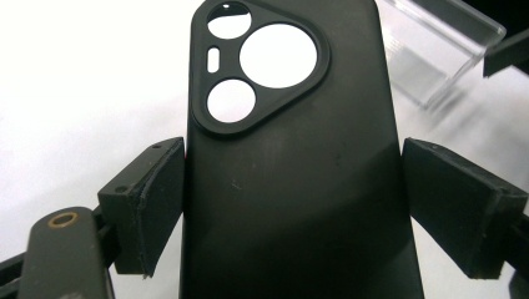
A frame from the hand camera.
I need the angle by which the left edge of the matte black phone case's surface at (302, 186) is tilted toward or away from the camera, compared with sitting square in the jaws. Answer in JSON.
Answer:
{"direction": "away", "degrees": 2}
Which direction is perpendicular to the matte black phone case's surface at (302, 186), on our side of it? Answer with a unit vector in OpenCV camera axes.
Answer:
[-0.04, -0.25, -0.97]
